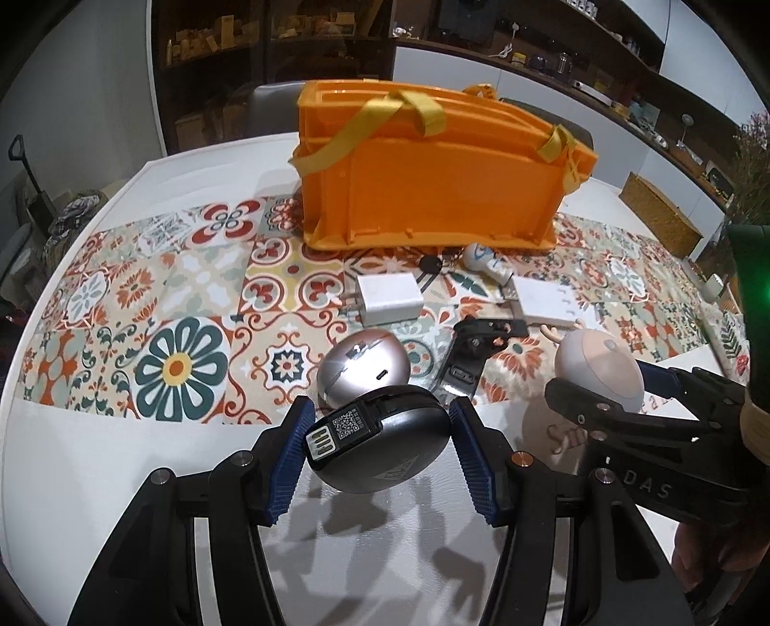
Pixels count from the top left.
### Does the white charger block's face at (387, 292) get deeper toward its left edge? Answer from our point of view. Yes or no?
No

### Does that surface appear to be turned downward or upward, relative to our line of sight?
Upward

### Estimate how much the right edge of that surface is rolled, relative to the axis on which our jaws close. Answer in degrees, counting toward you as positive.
-7

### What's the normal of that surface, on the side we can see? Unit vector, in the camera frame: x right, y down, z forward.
x=0.14, y=-0.61, z=-0.78

